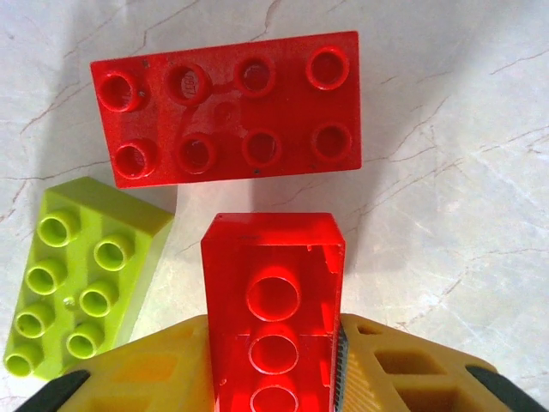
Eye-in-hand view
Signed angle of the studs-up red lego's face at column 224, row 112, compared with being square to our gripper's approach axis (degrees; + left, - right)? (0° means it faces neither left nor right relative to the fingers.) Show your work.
Normal (right, down, forward): x=-0.07, y=0.27, z=-0.96
Fingers: x=-0.01, y=-0.44, z=0.90
Result: 4
